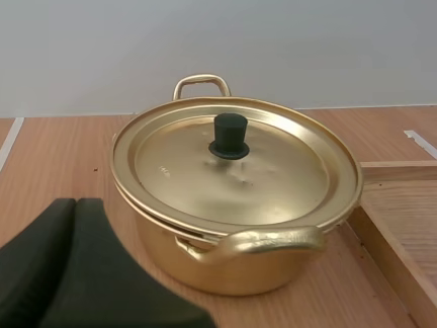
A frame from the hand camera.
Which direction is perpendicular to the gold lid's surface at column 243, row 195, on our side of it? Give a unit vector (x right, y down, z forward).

x=0.09, y=-0.81, z=-0.58

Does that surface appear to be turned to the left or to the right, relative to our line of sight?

to the right

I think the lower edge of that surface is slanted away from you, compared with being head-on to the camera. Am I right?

no

